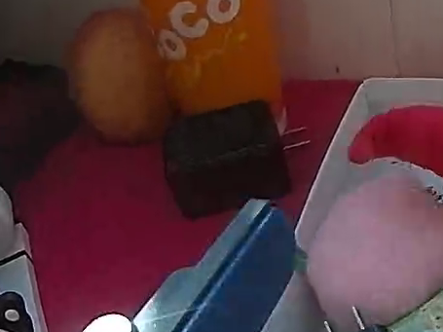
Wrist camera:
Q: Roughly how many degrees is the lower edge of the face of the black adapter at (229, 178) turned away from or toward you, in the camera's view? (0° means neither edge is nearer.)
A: 37° away
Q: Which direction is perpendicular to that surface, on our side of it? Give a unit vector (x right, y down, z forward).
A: (0.07, 0.58, -0.81)
